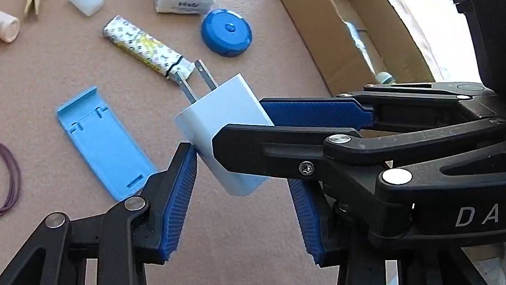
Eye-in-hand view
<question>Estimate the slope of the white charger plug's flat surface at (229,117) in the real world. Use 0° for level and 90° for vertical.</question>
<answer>16°</answer>
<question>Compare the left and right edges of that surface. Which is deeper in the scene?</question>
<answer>The right edge</answer>
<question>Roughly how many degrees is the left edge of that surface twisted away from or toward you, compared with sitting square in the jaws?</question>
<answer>17° toward me</answer>
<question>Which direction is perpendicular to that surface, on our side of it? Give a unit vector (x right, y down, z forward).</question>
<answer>x=0.34, y=-0.07, z=-0.94</answer>
